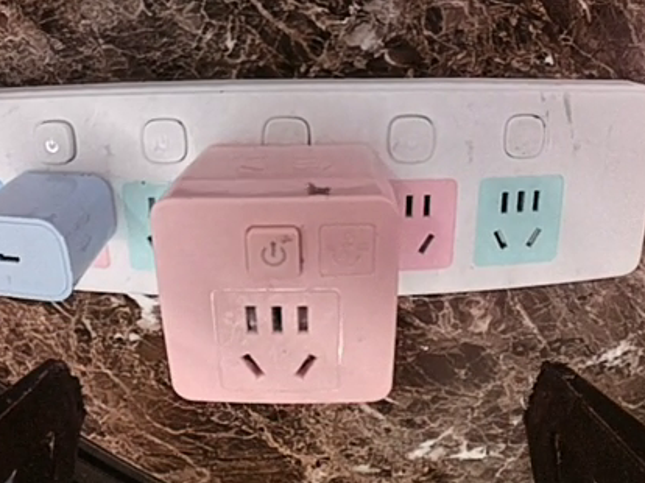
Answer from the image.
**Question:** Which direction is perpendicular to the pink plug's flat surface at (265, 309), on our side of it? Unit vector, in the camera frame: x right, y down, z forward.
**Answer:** [0.02, 0.36, -0.93]

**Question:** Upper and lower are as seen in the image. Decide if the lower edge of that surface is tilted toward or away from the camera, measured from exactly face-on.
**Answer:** away from the camera

